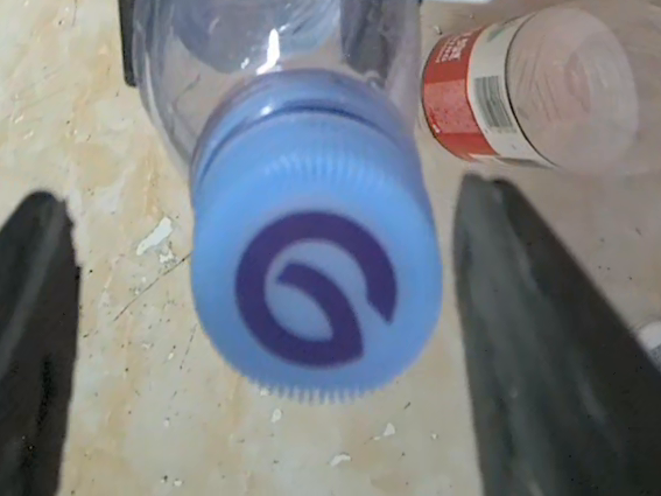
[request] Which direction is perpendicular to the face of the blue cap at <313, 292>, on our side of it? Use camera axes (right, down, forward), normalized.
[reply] [0.07, 0.62, -0.78]
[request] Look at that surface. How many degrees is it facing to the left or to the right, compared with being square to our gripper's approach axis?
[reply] right by 1 degree
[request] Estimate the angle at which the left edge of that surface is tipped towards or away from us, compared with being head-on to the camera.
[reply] towards by 4 degrees
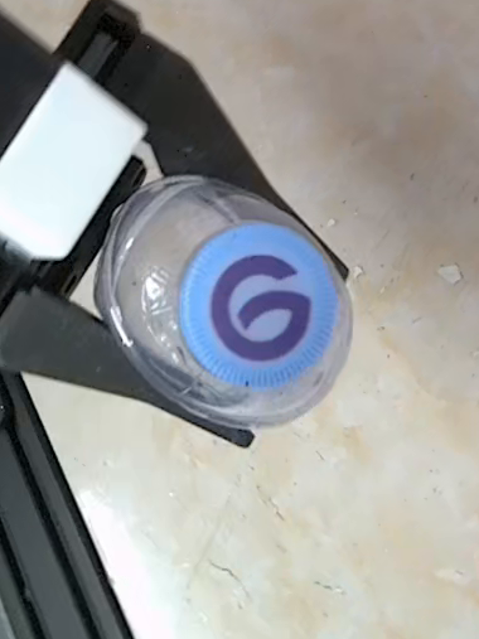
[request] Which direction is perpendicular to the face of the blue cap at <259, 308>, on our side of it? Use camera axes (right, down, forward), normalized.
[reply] [0.10, 0.11, -0.99]
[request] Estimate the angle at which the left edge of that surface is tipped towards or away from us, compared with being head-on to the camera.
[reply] towards by 7 degrees
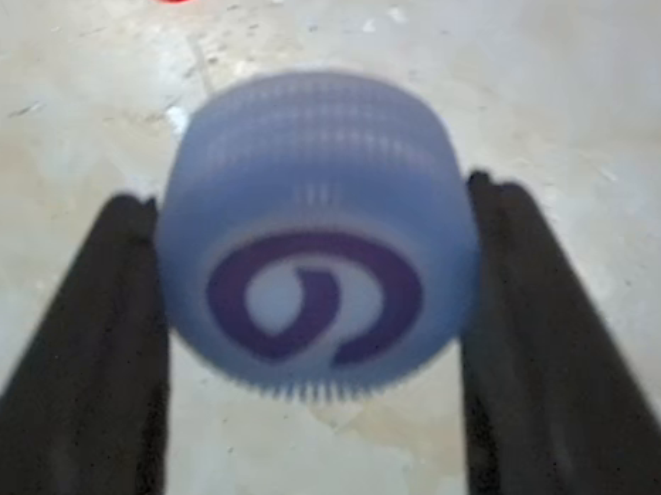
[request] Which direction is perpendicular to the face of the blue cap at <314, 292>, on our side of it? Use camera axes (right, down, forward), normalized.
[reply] [-0.06, 0.71, -0.70]
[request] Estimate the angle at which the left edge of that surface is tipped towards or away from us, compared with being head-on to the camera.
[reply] away by 6 degrees
